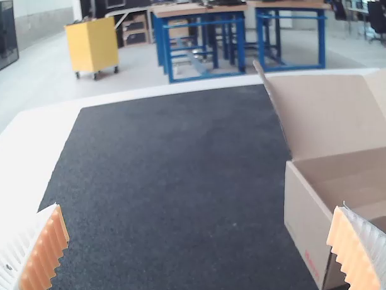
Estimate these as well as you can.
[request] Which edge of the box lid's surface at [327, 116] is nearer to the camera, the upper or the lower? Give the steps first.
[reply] Normal (right, down, forward): [0.00, -0.52, -0.86]
Result: Lower
